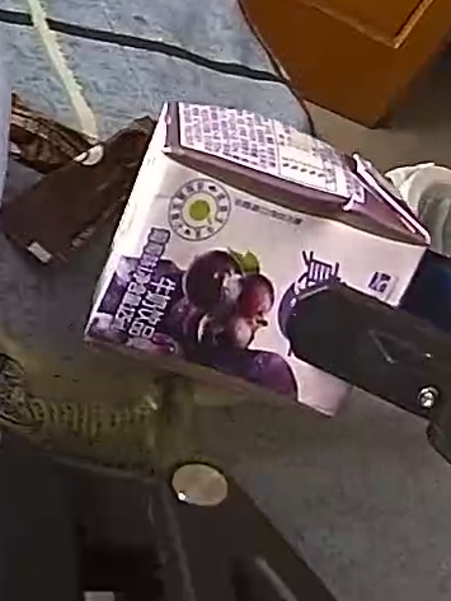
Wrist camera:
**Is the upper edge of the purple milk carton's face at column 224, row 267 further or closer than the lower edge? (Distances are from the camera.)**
closer

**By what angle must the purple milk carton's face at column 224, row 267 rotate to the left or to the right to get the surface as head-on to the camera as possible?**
turn it 6 degrees to the left

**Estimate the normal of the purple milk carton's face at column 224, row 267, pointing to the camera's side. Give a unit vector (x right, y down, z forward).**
[0.09, 0.43, -0.90]

